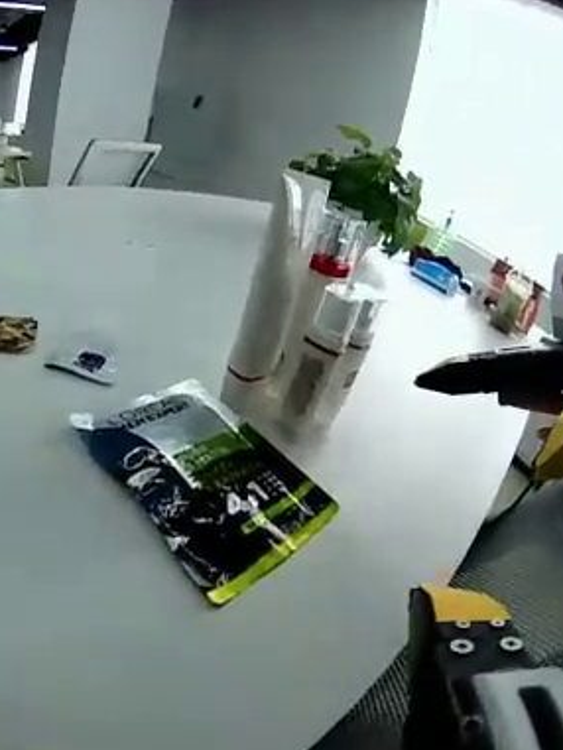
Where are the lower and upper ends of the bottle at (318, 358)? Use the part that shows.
(288, 432) and (345, 284)
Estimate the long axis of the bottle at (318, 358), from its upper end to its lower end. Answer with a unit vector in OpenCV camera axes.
[-0.31, 0.85, 0.43]
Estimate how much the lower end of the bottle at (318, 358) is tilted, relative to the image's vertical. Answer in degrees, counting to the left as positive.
21
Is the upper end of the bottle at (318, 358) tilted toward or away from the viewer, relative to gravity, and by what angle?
Away from the viewer by 3°
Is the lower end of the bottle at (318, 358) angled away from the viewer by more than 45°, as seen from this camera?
No
